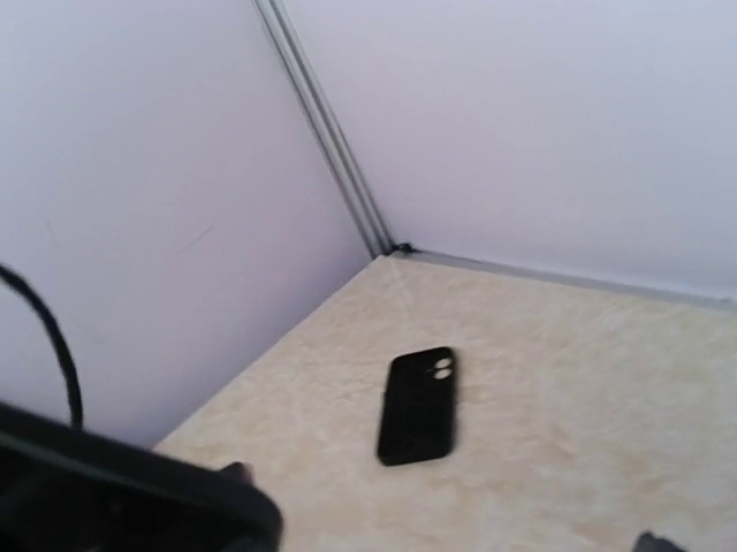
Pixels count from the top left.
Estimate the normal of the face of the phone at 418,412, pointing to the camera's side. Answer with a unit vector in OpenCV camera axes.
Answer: x=-0.37, y=-0.81, z=-0.46
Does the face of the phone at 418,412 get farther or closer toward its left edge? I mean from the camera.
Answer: farther
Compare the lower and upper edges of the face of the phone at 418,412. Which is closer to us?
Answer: lower
